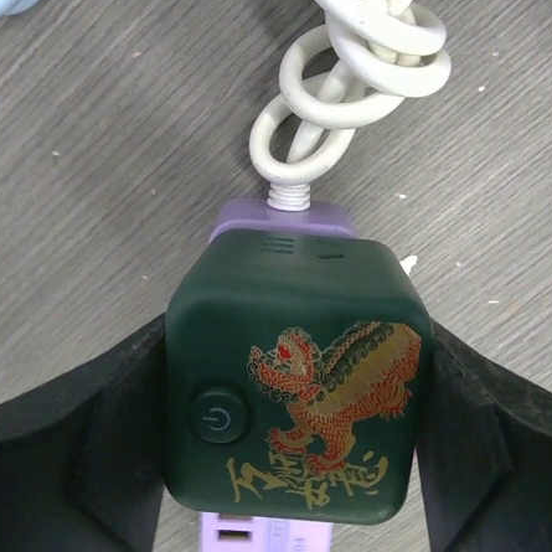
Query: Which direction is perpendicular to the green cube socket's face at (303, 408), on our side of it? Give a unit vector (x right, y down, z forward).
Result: (-0.07, 0.23, -0.97)
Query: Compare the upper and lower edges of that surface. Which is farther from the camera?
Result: The lower edge.
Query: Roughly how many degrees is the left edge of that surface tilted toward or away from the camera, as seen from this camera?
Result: 2° away from the camera.
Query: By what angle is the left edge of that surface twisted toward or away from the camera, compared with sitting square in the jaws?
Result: 2° away from the camera.
